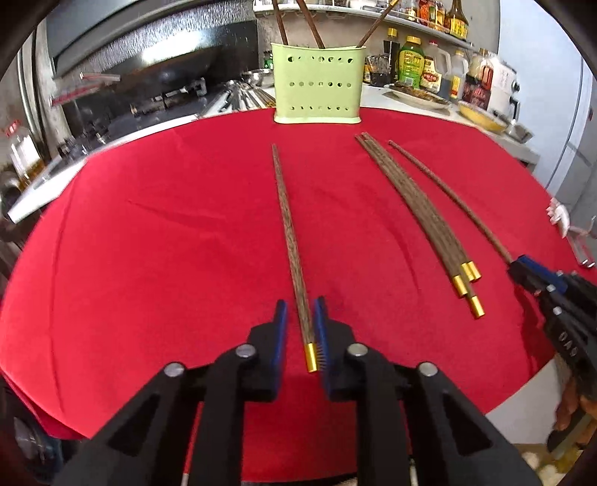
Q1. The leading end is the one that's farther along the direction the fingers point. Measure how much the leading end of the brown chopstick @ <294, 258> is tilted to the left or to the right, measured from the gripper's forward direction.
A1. 11° left

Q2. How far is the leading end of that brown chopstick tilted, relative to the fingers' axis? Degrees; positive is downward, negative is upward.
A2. -36

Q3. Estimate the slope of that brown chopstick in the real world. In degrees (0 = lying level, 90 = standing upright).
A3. 0°

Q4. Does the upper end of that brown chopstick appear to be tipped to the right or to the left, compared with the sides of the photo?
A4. left

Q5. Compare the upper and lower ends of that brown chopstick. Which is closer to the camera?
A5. lower

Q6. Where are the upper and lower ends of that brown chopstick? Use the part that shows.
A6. <273, 144> and <315, 371>

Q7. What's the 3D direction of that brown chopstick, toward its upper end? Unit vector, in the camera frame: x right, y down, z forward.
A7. [-0.16, -0.75, 0.64]

